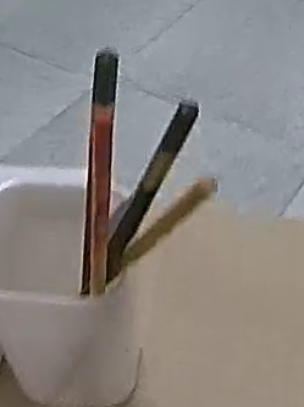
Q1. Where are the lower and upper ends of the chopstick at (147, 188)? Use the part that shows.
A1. (100, 274) and (192, 101)

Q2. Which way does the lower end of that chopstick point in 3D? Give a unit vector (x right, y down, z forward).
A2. [-0.37, 0.70, 0.62]

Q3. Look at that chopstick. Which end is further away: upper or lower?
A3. lower

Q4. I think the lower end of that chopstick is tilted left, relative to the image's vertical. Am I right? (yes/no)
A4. yes

